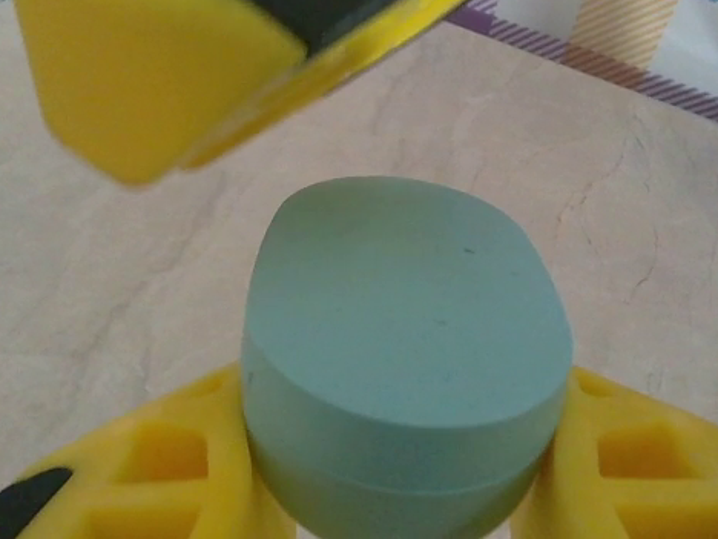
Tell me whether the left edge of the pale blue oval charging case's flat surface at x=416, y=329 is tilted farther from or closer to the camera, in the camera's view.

Closer to the camera.

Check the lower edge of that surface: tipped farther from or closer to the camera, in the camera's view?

Closer to the camera.

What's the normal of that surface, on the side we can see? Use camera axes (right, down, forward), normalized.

x=0.08, y=-0.73, z=-0.67

